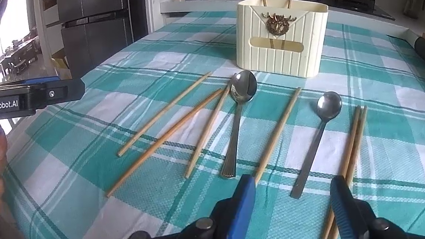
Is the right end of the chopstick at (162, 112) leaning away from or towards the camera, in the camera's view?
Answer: Away.
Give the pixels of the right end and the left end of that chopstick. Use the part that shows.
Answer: (210, 72) and (117, 155)
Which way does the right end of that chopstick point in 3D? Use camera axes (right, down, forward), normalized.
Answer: [0.52, -0.57, 0.64]
